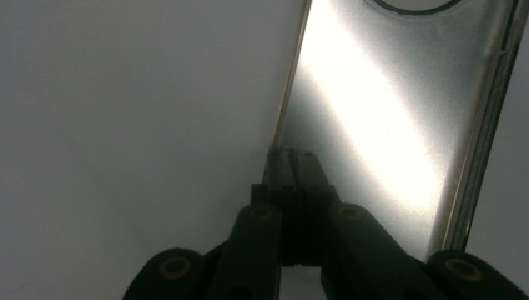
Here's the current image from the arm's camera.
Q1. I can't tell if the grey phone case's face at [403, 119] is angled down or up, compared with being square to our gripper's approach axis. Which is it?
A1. Up.

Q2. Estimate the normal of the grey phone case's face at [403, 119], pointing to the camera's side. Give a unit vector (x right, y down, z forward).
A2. [-0.04, 0.07, -1.00]

